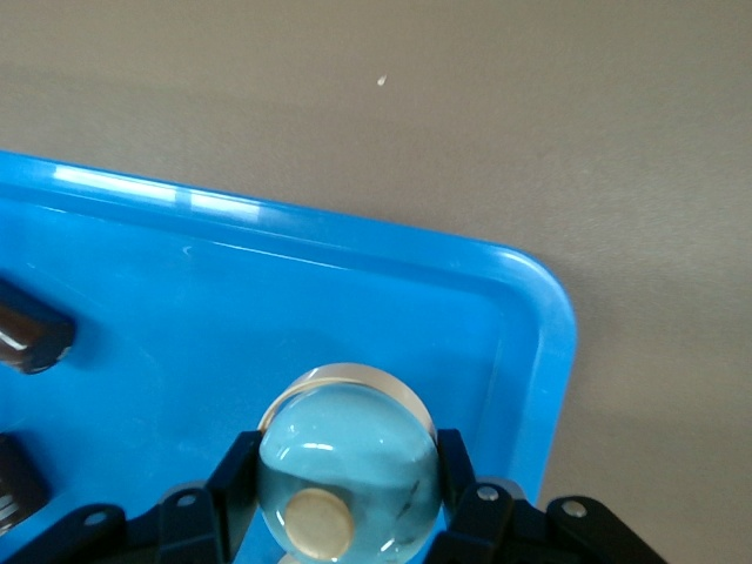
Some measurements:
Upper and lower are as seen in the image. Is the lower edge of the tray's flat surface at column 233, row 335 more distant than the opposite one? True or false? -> True
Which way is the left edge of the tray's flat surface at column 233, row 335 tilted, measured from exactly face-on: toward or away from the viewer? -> Away from the viewer
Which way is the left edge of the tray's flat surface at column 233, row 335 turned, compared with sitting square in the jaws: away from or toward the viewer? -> Away from the viewer
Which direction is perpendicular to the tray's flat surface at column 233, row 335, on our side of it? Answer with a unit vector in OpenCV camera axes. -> x=-0.16, y=0.10, z=-0.98
